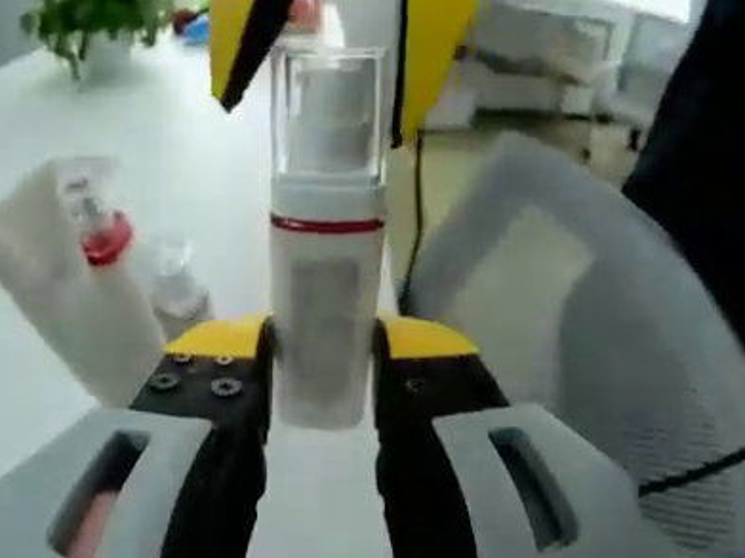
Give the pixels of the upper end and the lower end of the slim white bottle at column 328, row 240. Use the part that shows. column 335, row 50 and column 315, row 427
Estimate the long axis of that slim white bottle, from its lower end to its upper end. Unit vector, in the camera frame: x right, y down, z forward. (0.08, -0.88, -0.46)
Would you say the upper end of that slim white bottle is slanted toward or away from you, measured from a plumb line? Away
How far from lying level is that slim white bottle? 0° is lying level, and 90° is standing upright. 72 deg
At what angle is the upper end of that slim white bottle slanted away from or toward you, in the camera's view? Toward by 28 deg
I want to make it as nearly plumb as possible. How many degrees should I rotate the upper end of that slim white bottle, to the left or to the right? 0 deg
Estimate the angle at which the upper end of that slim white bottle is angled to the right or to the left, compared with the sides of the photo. Right by 3 deg
